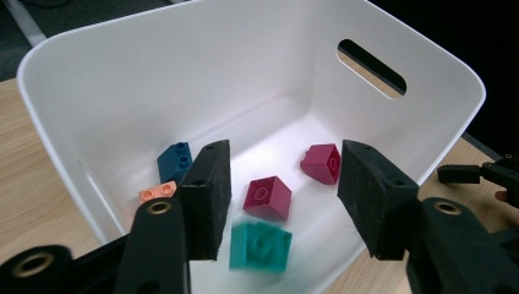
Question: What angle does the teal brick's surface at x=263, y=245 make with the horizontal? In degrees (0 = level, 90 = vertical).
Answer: 21 degrees

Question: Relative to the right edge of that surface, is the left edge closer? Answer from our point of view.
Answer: Yes

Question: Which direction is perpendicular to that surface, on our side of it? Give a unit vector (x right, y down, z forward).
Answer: (0.40, -0.31, -0.86)

